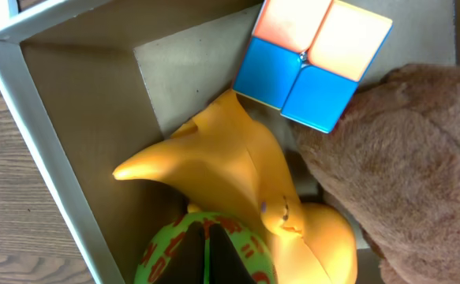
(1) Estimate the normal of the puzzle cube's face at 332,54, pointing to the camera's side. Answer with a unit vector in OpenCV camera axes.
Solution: [-0.09, 0.24, -0.97]
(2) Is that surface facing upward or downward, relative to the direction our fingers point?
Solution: upward
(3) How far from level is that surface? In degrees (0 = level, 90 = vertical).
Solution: 4 degrees
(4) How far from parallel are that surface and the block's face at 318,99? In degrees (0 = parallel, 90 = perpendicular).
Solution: 2 degrees
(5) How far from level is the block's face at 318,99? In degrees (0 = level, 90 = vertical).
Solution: 5 degrees
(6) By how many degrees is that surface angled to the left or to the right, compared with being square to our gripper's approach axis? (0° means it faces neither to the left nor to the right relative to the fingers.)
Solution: 11 degrees to the left
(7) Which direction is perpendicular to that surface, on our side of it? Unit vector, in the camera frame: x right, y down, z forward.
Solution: [-0.11, 0.23, -0.97]
